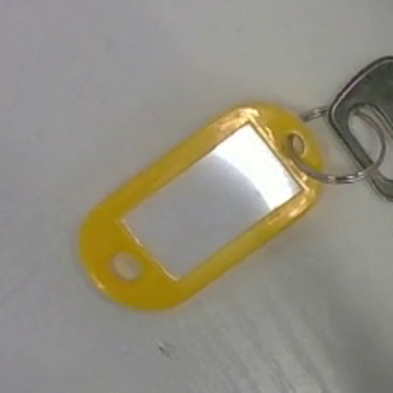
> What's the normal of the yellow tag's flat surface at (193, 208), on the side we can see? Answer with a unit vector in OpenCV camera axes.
[-0.30, 0.02, -0.95]
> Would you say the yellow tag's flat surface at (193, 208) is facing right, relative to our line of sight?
No.
